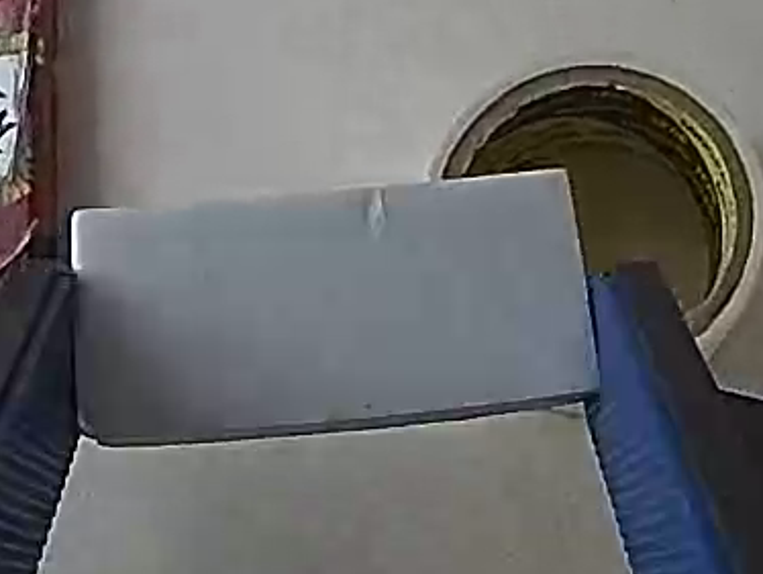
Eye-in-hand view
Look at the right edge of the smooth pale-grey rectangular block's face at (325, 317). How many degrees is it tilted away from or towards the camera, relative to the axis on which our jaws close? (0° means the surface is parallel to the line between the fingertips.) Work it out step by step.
Normal (right, down, forward): [0.03, -0.14, -0.99]
Line between the fingertips: [1.00, 0.00, 0.04]
Result: 0°

